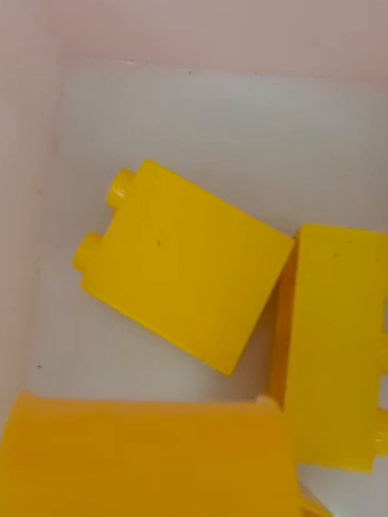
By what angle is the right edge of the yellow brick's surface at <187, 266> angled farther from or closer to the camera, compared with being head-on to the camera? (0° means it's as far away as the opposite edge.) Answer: Closer by 3 degrees
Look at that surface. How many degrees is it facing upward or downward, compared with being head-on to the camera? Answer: Up by 3 degrees
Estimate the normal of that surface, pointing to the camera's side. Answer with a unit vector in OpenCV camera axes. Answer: [-0.04, -0.07, -1.00]
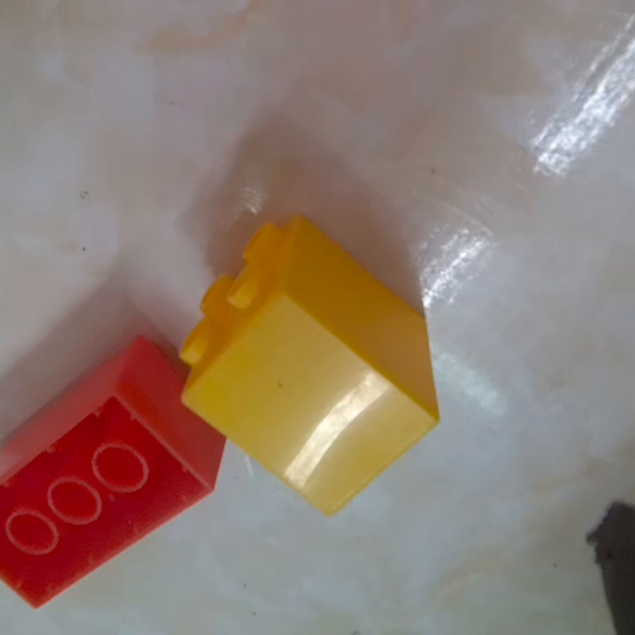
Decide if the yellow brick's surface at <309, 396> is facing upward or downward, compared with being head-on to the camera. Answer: Down
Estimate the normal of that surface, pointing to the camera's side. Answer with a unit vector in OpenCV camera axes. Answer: [-0.06, 0.53, -0.85]
